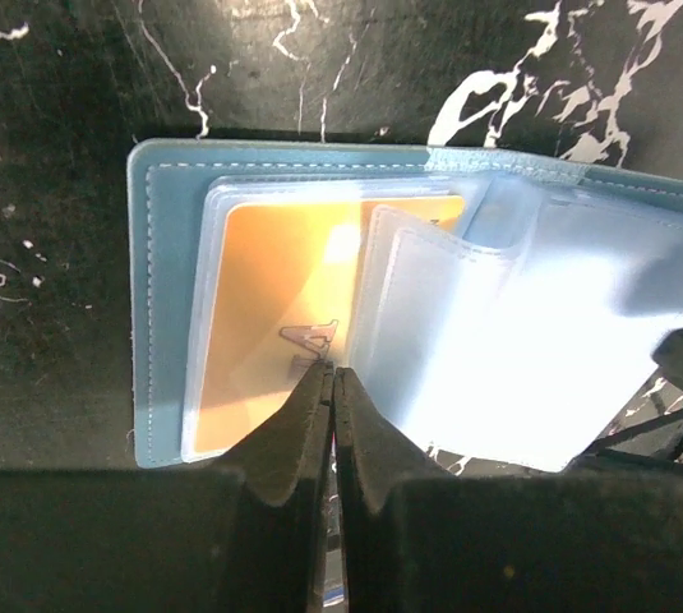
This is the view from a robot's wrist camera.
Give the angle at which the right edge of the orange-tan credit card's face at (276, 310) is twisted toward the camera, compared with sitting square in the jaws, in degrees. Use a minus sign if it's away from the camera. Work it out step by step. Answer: Normal (right, down, forward): (0.30, 0.66, -0.69)
Line between the fingertips: (1.00, 0.00, 0.00)
Result: -17
